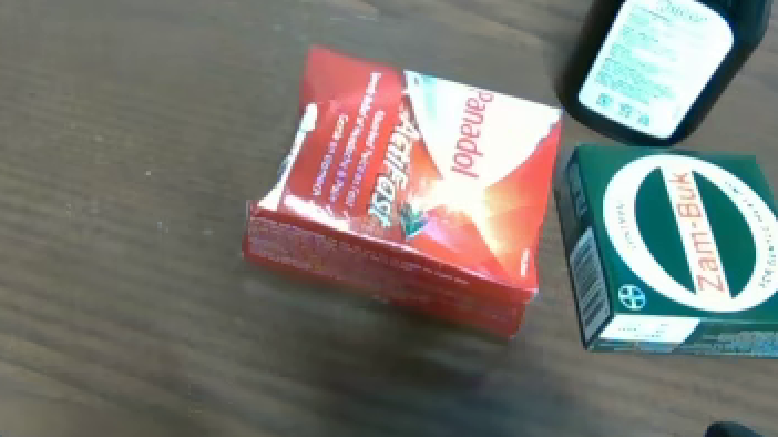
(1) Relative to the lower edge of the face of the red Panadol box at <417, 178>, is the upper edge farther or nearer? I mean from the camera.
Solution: Farther.
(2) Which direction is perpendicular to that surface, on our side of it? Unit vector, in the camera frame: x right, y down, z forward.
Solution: x=0.16, y=-0.47, z=-0.87
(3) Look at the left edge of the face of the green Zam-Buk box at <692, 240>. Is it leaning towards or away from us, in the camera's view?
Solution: Towards.
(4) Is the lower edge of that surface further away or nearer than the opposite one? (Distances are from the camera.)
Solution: Nearer.
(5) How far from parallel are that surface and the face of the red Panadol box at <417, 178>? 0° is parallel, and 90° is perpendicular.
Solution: 5 deg.
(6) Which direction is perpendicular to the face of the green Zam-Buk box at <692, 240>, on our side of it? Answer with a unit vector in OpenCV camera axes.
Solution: x=0.10, y=-0.53, z=-0.84
